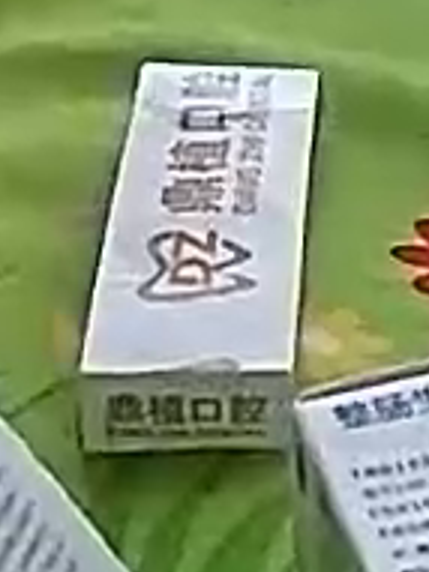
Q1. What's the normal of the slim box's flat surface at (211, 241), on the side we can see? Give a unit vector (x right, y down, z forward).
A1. (-0.05, -0.78, -0.63)

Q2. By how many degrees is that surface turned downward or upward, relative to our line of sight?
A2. up by 52°

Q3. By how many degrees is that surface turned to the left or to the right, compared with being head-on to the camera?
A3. left by 4°

